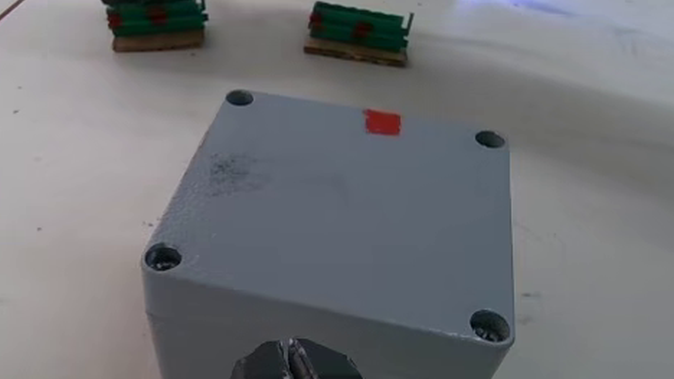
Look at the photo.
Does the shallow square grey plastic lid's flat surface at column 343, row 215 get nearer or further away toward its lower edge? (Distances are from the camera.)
nearer
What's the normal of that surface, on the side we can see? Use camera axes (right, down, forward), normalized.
(0.13, -0.78, -0.62)
